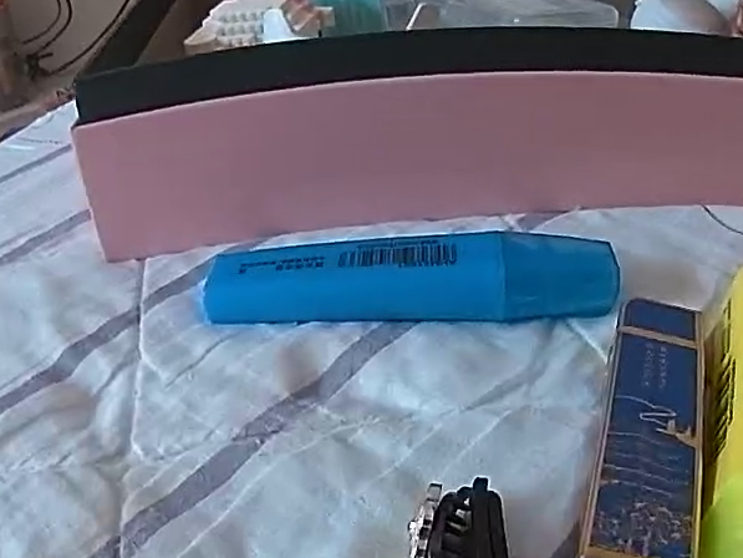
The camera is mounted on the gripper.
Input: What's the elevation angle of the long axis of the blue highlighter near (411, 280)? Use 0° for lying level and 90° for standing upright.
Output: 1°.
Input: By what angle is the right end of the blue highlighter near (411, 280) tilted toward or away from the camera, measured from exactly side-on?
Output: Toward the camera by 3°.
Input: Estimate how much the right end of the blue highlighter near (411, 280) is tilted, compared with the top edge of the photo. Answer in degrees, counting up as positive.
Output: 2
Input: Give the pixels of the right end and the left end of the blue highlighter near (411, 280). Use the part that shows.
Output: (620, 278) and (202, 291)
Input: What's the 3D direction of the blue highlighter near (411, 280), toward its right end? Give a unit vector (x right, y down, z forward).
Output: [1.00, -0.04, -0.09]
